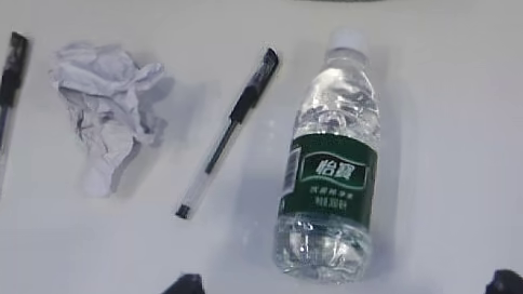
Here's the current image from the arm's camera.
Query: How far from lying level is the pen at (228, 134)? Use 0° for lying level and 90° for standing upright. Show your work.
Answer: Ends: lower (180, 218); upper (276, 51)
Axis, upper to lower (right, down, forward): x=-0.47, y=0.85, z=-0.24
Up: x=-0.18, y=-0.43, z=-0.88
Result: 4 degrees
